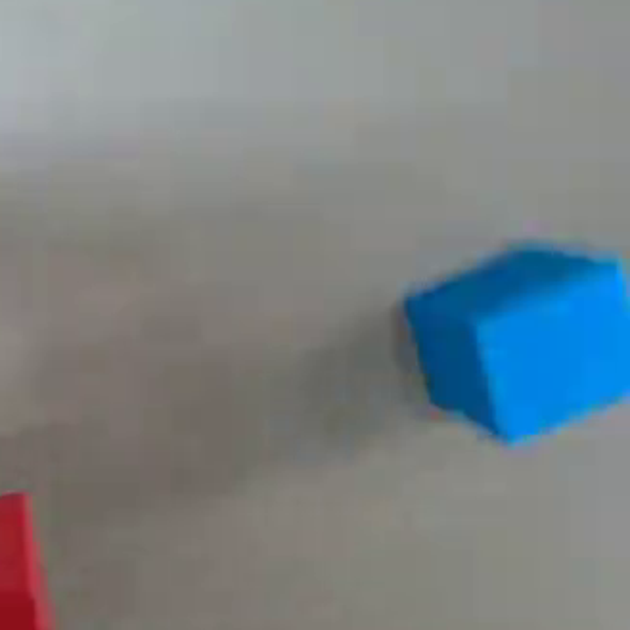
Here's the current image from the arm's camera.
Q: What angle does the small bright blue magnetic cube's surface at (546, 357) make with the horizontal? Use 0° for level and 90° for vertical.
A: 2°
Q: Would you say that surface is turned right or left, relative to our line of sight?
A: right
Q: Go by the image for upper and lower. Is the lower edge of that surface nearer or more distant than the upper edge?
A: more distant
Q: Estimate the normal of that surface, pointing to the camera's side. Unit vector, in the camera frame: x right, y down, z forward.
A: [0.35, 0.23, -0.91]
